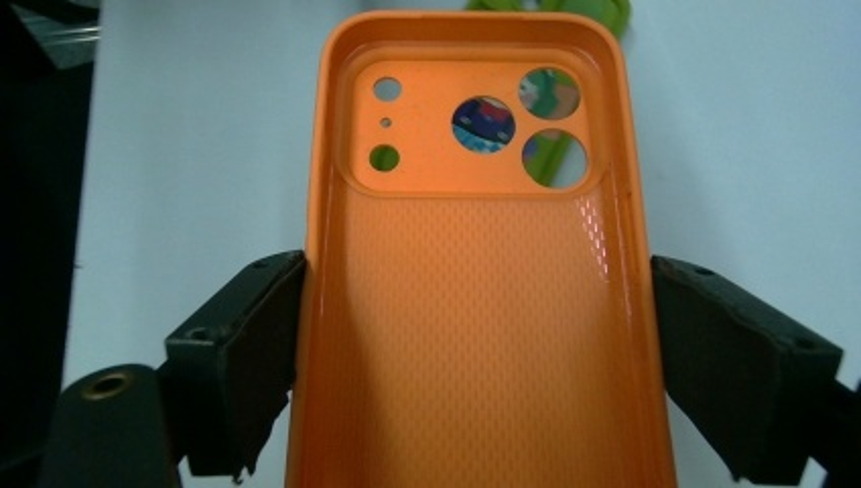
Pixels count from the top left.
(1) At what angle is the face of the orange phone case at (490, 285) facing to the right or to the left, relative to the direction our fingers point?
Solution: 1 degree to the left.
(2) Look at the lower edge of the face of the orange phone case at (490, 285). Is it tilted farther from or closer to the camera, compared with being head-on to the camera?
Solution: Closer to the camera.
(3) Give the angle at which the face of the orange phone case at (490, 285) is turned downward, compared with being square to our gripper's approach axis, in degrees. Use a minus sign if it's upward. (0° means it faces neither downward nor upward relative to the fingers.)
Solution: -33
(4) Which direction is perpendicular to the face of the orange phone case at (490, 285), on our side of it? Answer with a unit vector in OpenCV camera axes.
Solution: (-0.01, -0.26, -0.97)
